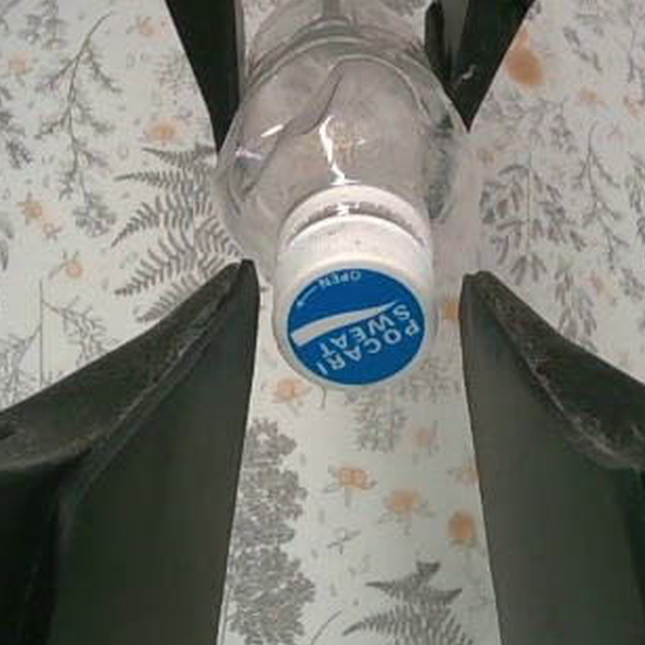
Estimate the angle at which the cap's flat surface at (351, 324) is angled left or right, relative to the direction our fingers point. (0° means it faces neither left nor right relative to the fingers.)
3° right.

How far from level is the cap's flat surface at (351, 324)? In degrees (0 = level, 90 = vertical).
53°.

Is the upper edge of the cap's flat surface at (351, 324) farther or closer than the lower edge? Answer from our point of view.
Closer.

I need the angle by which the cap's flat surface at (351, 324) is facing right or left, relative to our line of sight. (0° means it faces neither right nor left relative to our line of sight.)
2° right.

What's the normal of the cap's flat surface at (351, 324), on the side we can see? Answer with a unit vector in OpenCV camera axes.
x=0.00, y=0.53, z=-0.85

